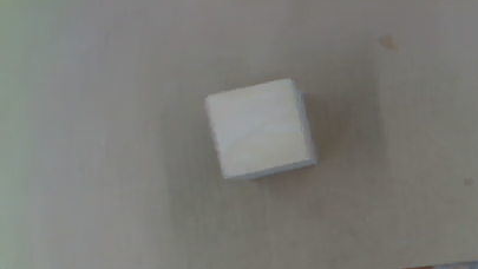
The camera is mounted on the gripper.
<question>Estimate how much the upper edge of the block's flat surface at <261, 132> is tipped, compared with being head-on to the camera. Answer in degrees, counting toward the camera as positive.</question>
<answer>-7</answer>
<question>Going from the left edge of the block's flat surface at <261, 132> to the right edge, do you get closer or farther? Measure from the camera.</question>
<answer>Closer</answer>
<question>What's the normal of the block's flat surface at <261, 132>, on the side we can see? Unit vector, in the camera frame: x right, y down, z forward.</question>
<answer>x=-0.24, y=-0.12, z=-0.96</answer>
